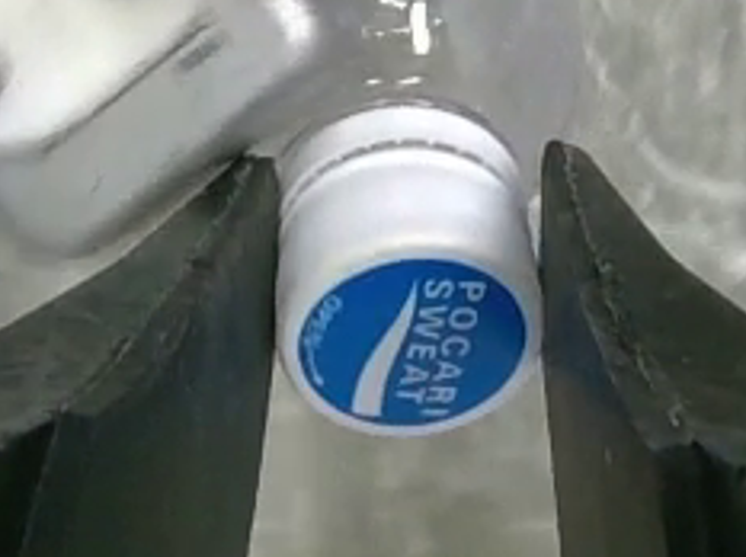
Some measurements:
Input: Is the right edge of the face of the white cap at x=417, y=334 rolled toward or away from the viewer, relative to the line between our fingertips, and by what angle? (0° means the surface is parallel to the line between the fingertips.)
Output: Away by 10°
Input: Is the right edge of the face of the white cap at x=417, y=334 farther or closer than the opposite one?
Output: Farther
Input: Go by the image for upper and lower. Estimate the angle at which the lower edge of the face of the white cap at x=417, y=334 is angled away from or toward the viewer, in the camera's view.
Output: Away by 41°
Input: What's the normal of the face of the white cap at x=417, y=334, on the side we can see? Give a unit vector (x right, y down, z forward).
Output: x=0.11, y=0.61, z=-0.78
